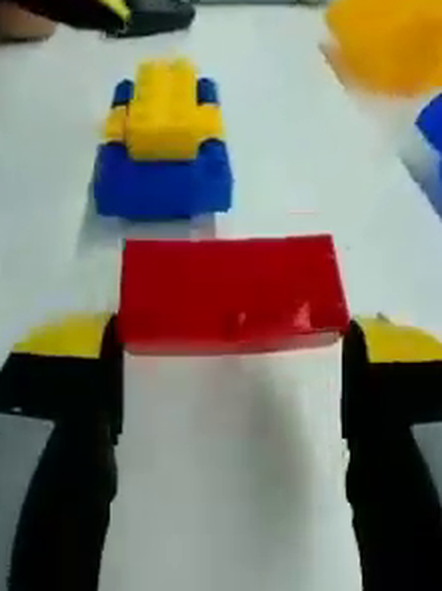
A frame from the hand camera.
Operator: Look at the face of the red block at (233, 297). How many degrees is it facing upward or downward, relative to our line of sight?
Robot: 21 degrees upward
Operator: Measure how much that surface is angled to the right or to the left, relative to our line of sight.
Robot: 2 degrees to the right
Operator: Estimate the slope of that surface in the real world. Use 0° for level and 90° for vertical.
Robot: 12 degrees
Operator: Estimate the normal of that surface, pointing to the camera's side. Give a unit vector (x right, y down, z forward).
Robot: [0.02, -0.36, -0.93]
